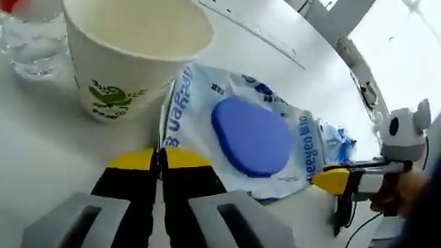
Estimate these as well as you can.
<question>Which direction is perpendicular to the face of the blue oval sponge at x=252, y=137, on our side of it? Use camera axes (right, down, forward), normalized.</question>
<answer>x=0.58, y=-0.39, z=-0.72</answer>
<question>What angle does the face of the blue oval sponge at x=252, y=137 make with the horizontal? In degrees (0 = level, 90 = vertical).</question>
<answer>1 deg</answer>
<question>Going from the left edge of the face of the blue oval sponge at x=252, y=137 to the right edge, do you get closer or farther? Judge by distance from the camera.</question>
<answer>farther</answer>
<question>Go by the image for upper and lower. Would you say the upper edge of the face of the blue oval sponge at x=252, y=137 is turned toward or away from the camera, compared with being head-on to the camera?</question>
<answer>away from the camera</answer>
